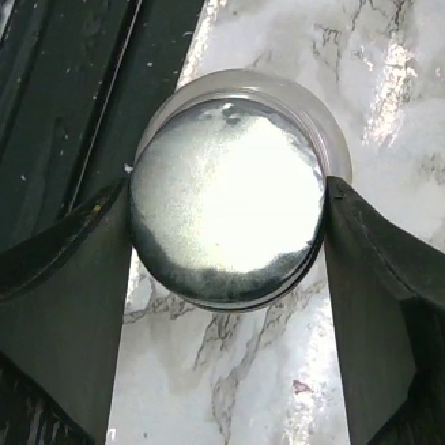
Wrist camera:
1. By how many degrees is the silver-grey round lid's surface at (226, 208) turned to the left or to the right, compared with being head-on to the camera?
Left by 6 deg
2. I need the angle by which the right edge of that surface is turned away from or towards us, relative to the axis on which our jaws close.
Towards by 3 deg
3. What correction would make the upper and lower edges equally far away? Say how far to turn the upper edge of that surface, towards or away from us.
Turn it towards us by 6 deg
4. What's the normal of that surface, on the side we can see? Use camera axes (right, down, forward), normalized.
(-0.11, -0.09, -0.99)
